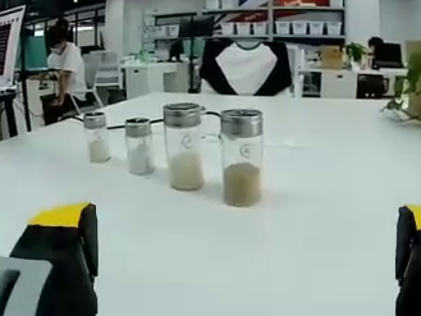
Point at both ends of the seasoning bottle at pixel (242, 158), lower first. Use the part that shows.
(242, 206) and (241, 109)
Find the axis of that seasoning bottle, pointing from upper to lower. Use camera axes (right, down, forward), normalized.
(0.03, 0.94, 0.34)
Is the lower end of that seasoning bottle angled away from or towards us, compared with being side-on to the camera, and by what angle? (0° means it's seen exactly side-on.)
21 degrees away from us.
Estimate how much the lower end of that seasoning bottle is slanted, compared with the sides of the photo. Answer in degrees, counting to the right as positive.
1
